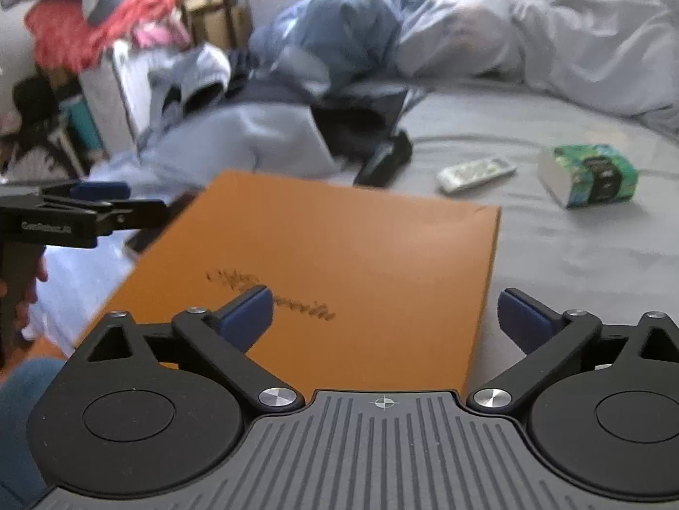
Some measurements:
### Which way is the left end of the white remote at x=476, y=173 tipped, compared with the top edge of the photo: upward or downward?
Downward

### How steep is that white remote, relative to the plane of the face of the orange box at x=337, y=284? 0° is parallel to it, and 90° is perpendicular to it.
6 deg

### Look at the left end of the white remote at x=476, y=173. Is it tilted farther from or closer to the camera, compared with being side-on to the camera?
Closer to the camera

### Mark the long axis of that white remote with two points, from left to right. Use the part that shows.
x=438, y=184 and x=515, y=162

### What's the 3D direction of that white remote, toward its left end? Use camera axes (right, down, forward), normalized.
x=-0.93, y=0.30, z=-0.19

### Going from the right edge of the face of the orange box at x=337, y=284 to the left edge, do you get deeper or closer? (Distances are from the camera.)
Deeper

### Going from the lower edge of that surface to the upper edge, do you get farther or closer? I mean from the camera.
Farther

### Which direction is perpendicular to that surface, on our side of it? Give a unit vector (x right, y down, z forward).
x=-0.17, y=-0.67, z=-0.72

